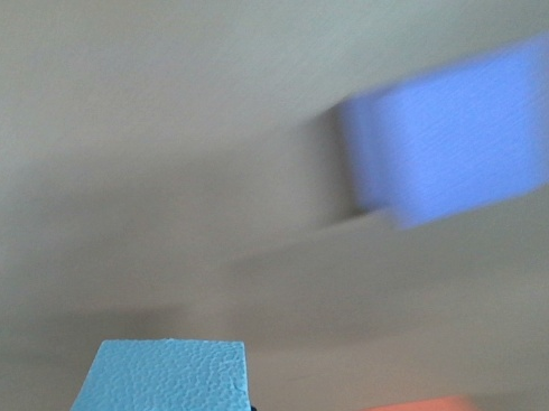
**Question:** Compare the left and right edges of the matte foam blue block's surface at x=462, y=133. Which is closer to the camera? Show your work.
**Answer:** Normal (right, down, forward): (0.15, 0.18, -0.97)
Result: left

